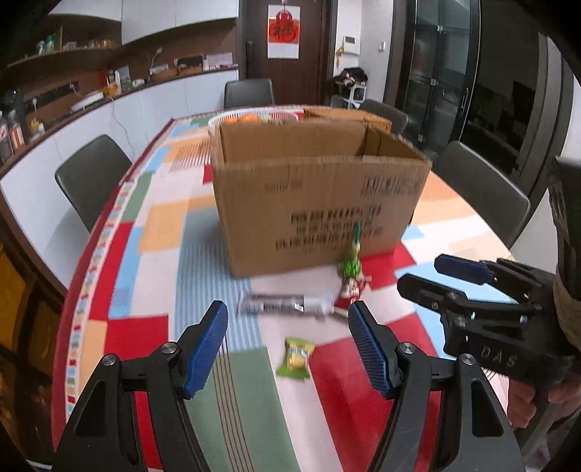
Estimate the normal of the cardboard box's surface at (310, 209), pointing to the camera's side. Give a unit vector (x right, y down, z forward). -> x=0.22, y=0.69, z=-0.69
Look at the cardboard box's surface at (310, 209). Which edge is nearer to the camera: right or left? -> left
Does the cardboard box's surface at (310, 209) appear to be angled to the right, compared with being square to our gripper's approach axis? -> yes
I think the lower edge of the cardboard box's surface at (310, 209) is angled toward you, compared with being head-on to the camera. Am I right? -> no
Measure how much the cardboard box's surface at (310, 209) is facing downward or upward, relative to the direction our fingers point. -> down by 32°
